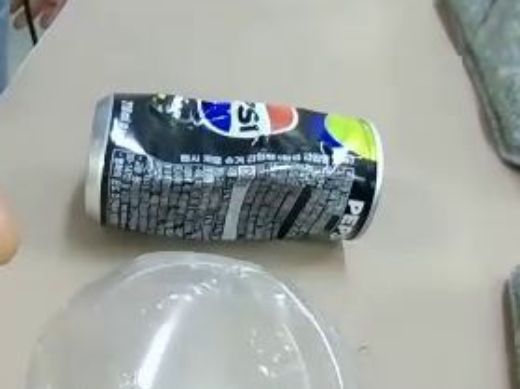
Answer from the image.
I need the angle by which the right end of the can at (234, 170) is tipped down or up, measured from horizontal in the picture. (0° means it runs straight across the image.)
5° down

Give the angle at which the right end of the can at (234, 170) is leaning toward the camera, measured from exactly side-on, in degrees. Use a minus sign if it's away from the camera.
-12

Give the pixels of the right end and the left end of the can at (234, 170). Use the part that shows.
(381, 186) and (87, 158)

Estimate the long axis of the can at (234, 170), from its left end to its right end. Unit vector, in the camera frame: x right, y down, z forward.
[0.97, 0.09, 0.23]

